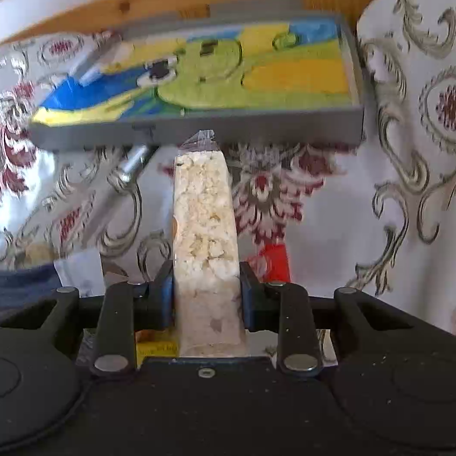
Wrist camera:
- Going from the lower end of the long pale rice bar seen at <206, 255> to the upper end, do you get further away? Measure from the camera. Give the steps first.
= Ends: upper <199, 151>; lower <213, 357>
Axis, lower to upper (right, down, forward): (-0.10, -0.83, 0.55)
Result: Yes
